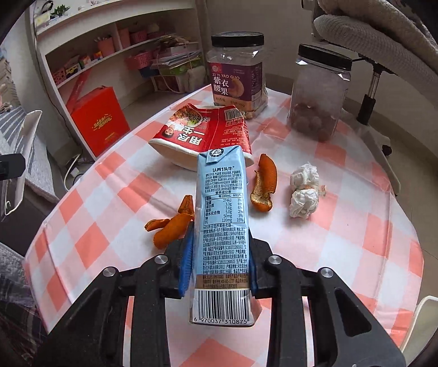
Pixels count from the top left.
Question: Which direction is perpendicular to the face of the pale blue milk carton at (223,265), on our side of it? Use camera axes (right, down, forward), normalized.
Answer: [-0.20, -0.58, -0.79]

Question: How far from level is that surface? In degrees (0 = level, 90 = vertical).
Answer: 6°

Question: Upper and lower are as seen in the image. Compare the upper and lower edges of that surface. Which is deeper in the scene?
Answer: the upper edge

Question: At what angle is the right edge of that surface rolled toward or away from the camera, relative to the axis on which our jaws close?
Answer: toward the camera by 11°

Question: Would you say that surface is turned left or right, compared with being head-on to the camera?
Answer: left

